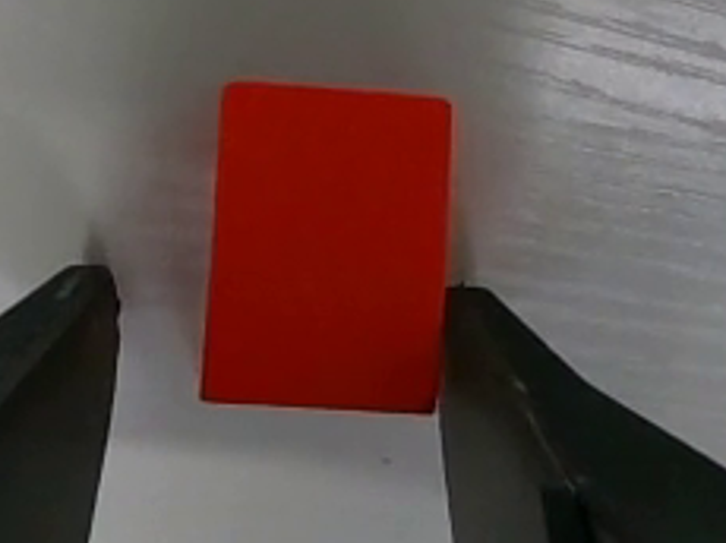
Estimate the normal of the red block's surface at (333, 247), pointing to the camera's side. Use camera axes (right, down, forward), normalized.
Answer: [0.03, 0.29, -0.96]
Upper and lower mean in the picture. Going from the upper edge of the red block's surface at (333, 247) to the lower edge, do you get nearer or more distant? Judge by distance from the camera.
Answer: More distant.
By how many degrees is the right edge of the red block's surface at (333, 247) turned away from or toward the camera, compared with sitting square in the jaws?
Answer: 0 degrees.
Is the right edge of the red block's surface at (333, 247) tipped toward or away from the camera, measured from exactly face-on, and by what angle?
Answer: 0 degrees.
